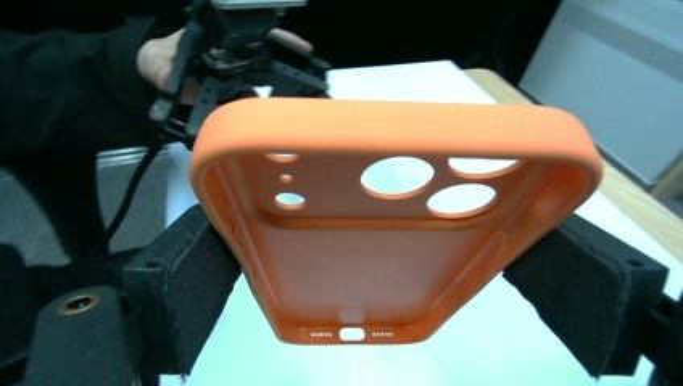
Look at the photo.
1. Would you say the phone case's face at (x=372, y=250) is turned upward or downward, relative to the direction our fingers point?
downward
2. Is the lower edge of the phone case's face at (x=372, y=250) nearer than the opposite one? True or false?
false
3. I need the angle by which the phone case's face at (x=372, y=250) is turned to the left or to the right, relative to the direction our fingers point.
0 deg
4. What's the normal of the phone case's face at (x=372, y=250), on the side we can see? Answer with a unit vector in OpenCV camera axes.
x=0.00, y=0.80, z=-0.60
